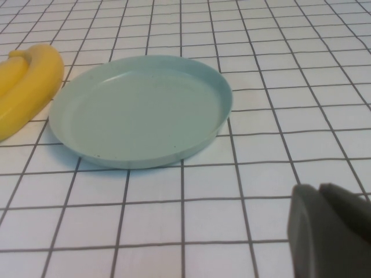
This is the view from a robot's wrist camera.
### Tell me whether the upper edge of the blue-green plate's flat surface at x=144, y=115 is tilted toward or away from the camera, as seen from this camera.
Away from the camera.

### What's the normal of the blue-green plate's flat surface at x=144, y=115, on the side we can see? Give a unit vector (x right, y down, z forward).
(-0.04, -0.76, -0.65)

